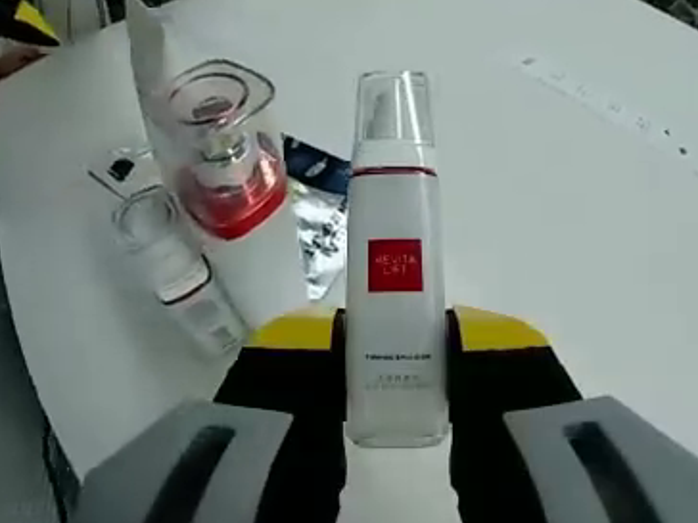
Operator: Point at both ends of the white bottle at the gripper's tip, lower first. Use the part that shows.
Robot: column 402, row 446 and column 389, row 73
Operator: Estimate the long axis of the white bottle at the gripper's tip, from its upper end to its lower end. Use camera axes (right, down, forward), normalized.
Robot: x=-0.02, y=0.96, z=-0.29
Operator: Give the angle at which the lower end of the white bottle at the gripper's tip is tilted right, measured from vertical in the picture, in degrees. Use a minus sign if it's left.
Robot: 2
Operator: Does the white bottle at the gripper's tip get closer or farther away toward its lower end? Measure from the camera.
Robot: closer
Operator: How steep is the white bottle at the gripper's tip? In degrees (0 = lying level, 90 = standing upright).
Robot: 14 deg
